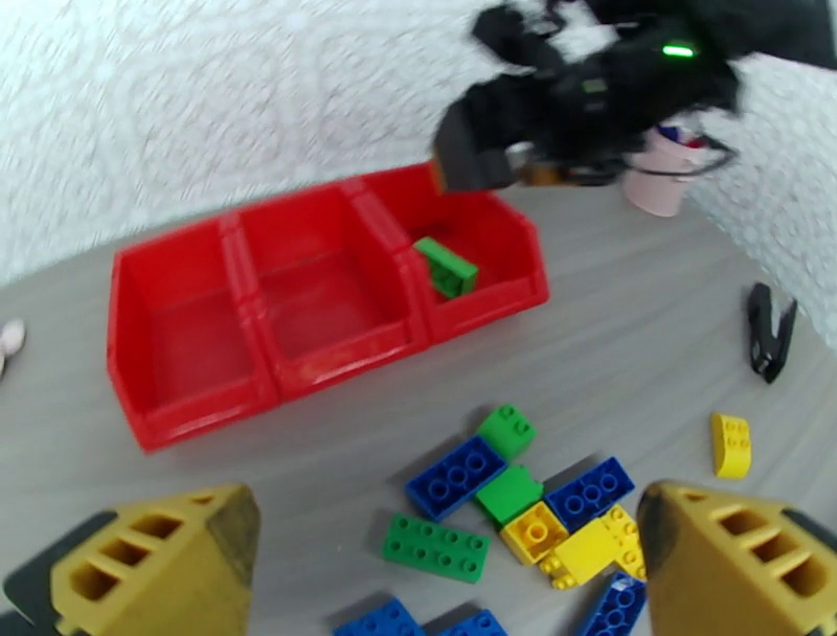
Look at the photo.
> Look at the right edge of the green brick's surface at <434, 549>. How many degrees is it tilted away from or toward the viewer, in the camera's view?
4° away
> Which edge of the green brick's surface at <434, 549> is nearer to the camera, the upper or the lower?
lower
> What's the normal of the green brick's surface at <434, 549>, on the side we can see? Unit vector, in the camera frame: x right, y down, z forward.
[0.04, -0.65, -0.75]
